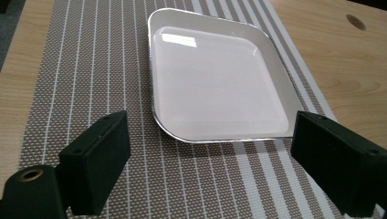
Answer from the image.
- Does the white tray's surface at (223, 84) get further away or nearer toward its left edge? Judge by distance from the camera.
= nearer
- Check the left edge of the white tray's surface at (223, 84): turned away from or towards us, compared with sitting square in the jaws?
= towards us
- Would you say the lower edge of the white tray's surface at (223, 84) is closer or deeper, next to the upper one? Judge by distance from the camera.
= closer
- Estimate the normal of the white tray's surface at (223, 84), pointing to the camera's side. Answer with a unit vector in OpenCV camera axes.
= (0.31, -0.47, -0.82)
